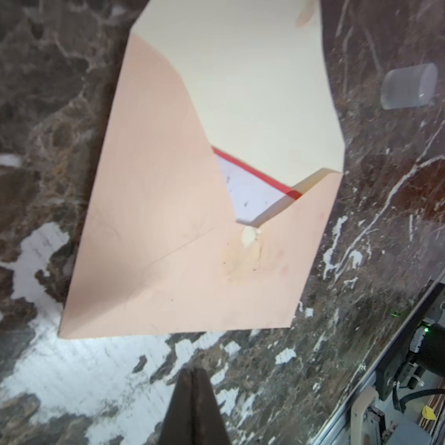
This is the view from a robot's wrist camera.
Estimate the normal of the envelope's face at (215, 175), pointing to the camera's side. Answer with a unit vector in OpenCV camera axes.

x=0.62, y=0.21, z=-0.76

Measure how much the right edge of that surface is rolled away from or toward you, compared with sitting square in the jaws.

away by 31 deg

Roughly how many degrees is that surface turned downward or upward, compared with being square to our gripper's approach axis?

up by 11 deg

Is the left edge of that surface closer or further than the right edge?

closer

